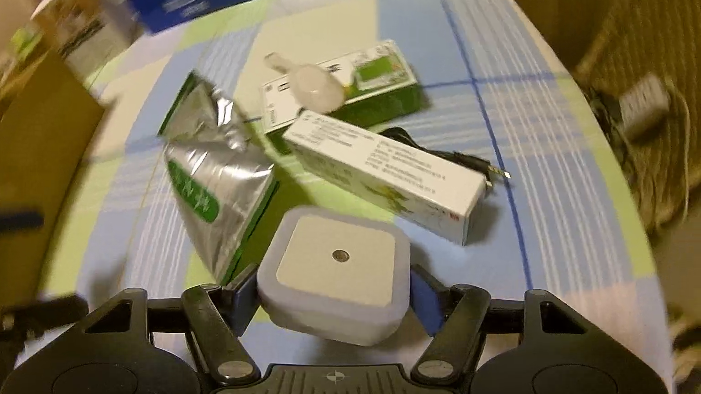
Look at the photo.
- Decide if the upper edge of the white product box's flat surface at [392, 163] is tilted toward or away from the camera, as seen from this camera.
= Away
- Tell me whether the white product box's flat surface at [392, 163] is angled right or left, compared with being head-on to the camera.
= Left
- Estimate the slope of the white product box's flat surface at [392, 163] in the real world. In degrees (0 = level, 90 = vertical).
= 2°
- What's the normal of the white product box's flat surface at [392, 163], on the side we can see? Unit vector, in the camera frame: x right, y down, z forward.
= [-0.25, -0.50, -0.83]
